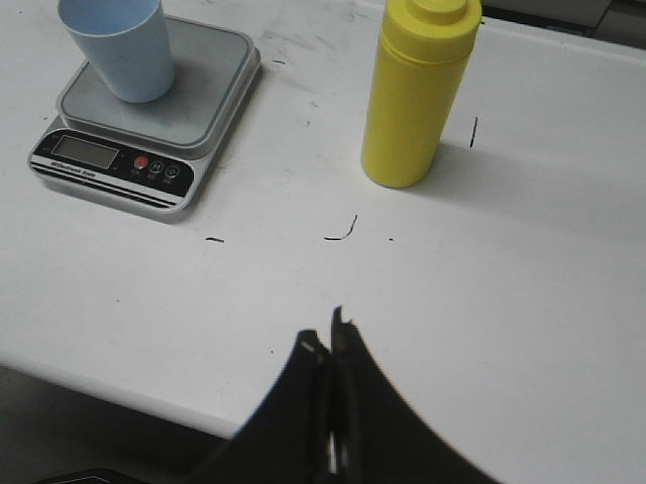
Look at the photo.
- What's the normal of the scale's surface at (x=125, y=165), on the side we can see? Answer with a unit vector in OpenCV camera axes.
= (0.00, -0.35, -0.94)
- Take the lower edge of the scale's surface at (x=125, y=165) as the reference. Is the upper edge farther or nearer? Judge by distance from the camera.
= farther
